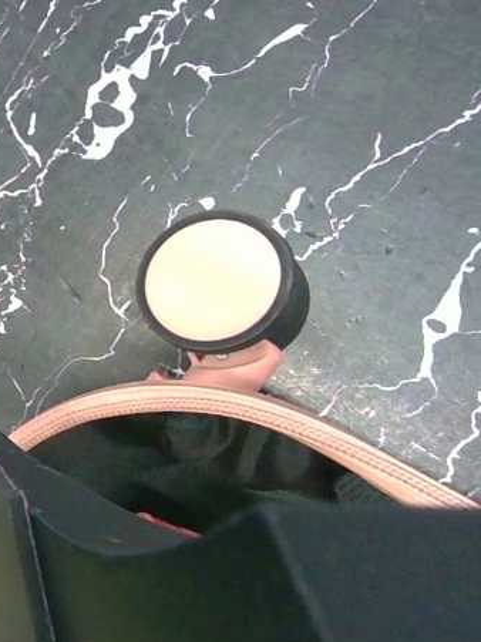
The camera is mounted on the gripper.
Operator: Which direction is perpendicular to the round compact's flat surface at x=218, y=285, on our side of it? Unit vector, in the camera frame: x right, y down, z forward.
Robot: (-0.17, -0.15, -0.97)
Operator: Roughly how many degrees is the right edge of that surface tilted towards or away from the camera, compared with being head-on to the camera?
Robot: 12 degrees towards
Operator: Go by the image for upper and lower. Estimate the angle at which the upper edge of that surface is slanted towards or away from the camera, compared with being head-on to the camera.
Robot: 11 degrees away
